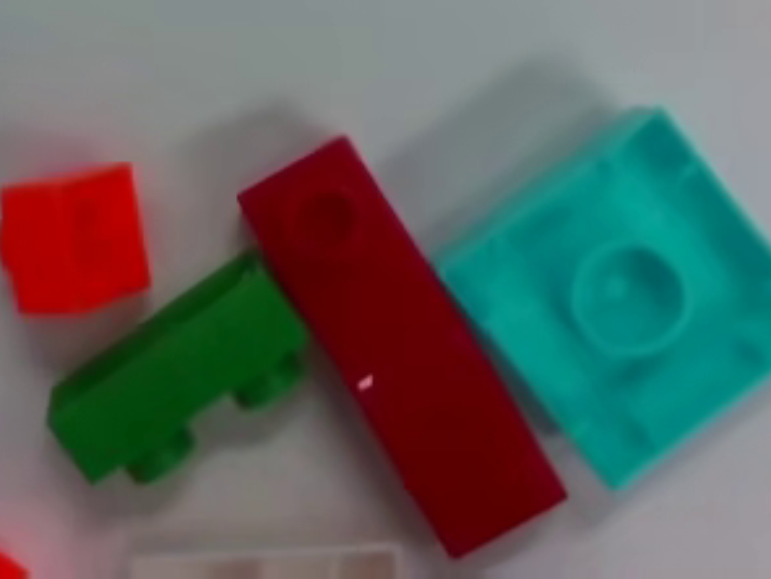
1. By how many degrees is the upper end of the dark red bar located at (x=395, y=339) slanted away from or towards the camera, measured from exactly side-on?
towards by 15°
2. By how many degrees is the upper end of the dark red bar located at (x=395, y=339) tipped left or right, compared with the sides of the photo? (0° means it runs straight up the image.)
left by 33°
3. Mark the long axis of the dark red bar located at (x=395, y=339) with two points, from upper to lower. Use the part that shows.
(x=283, y=168) and (x=517, y=526)
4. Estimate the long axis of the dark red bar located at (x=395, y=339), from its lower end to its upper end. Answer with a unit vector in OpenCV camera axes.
x=-0.52, y=-0.83, z=-0.22
